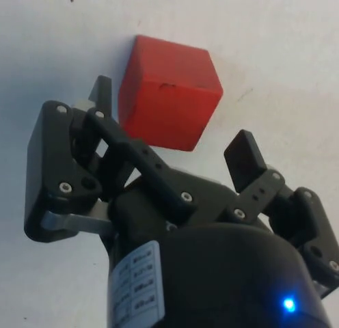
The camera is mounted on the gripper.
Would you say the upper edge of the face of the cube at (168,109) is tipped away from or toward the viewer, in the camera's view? Toward the viewer.
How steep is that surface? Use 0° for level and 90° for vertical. 3°.
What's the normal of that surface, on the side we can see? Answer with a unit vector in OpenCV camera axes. (0.10, 0.72, -0.68)
